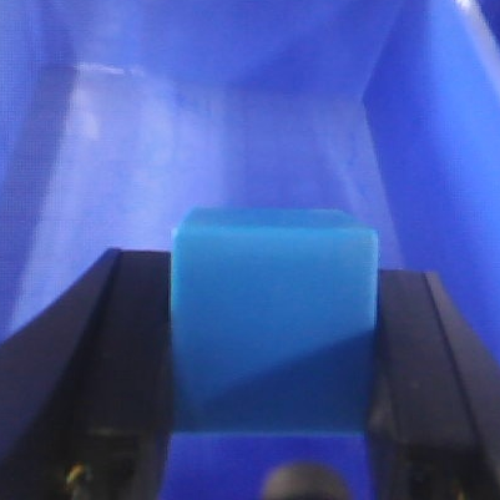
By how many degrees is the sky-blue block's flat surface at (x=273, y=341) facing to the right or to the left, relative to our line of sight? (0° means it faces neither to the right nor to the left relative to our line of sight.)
To the right by 7°.

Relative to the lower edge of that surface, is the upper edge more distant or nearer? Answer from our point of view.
Nearer.

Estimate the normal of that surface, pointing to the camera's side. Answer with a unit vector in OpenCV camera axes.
x=0.07, y=0.32, z=-0.94

